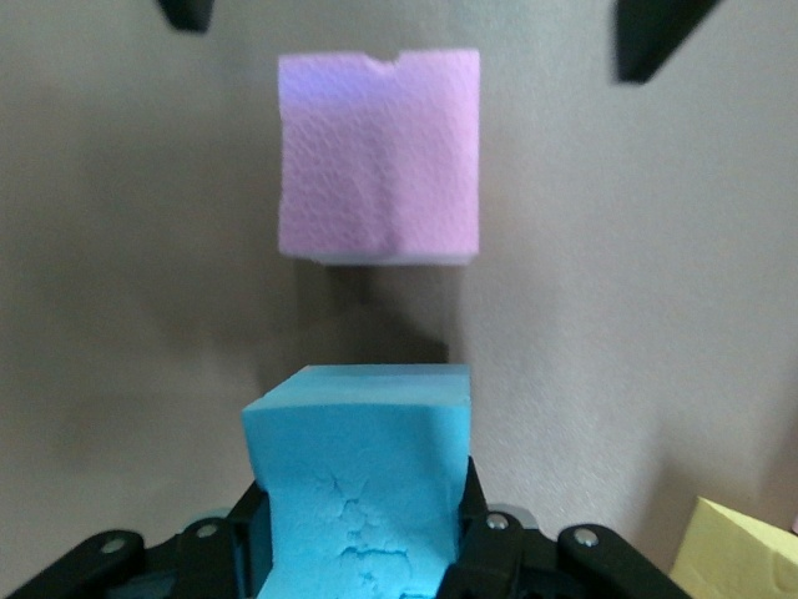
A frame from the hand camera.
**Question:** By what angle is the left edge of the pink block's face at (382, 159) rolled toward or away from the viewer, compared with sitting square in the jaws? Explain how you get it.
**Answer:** Normal (right, down, forward): (-0.04, 0.03, -1.00)
Line between the fingertips: (1.00, -0.01, 0.00)
Result: Away by 3°.

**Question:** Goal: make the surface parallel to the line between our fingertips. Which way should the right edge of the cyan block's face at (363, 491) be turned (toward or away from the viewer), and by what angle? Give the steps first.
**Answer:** Normal (right, down, forward): (-0.08, 0.07, -0.99)
Line between the fingertips: (1.00, -0.01, 0.00)
Result: Turn it away from the viewer by 5°.

